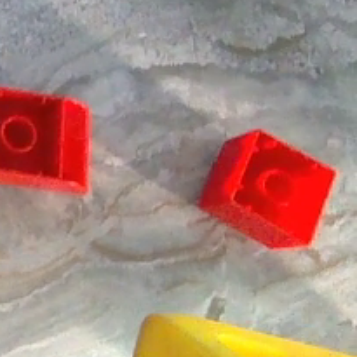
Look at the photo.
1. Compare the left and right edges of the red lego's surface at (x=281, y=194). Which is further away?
the right edge
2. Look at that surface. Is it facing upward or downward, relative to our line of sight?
upward
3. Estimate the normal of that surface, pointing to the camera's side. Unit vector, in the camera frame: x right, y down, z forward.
[0.38, -0.26, -0.89]
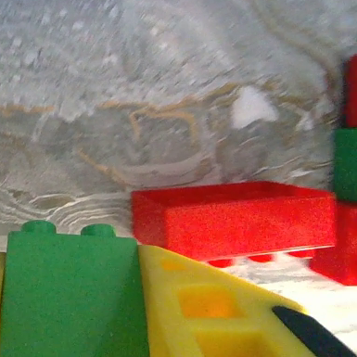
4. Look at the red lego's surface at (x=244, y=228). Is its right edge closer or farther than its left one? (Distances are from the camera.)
farther
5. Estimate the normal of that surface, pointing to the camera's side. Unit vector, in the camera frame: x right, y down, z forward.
[0.44, 0.08, -0.89]
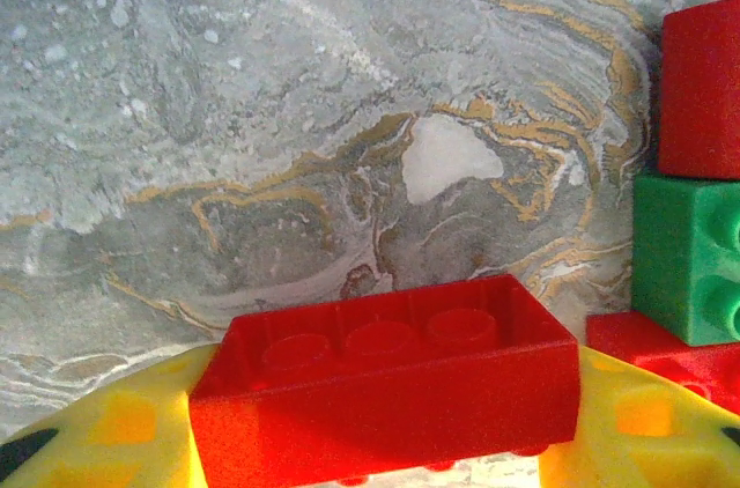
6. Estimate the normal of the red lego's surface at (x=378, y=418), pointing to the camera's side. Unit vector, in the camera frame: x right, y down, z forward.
[0.04, 0.23, -0.97]
